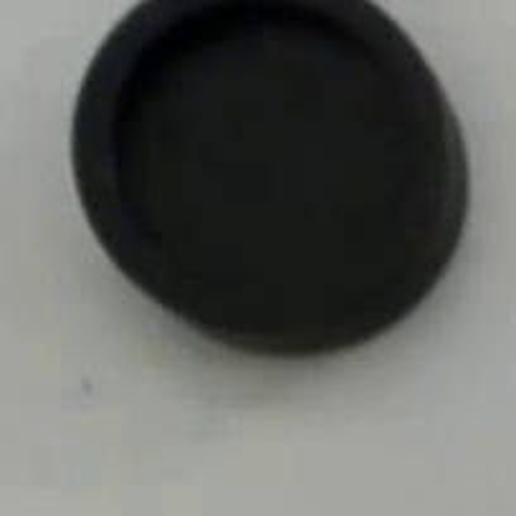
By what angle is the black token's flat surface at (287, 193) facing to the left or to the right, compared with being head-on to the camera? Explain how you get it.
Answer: Normal (right, down, forward): x=-0.28, y=-0.35, z=-0.89
Result: Left by 17°.
